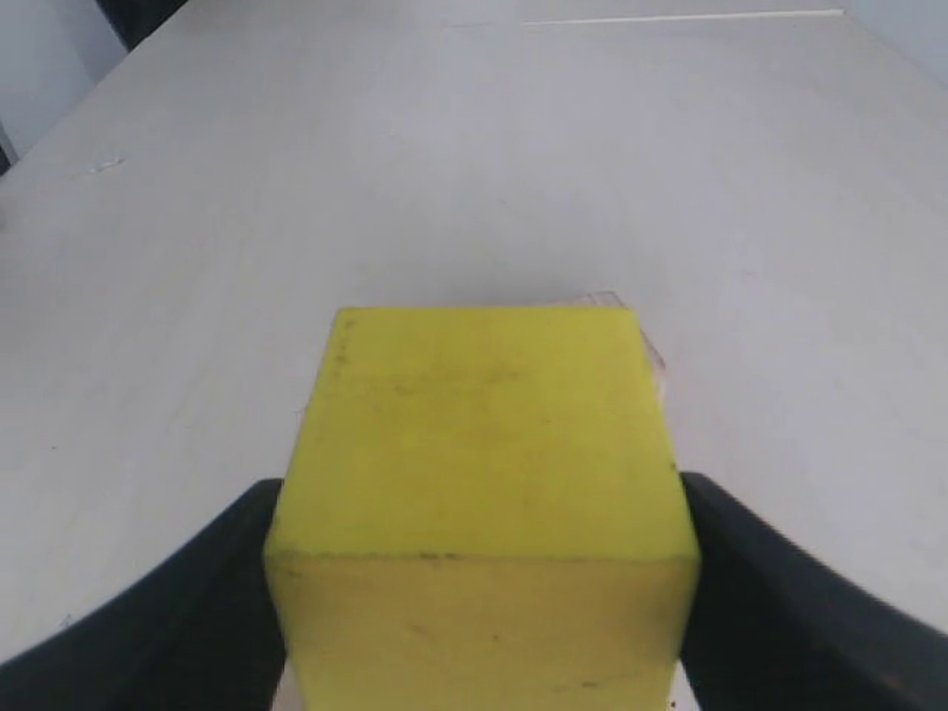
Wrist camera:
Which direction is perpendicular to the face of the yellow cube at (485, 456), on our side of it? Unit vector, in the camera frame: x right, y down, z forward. x=0.01, y=-0.81, z=-0.59
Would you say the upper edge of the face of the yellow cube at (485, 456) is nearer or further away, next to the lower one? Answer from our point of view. Further away.
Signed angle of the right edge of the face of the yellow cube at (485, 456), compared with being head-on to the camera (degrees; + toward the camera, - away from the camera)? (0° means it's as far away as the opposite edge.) -1
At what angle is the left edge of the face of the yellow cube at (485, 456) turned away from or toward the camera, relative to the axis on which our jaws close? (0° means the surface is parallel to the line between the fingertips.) Away by 1°.
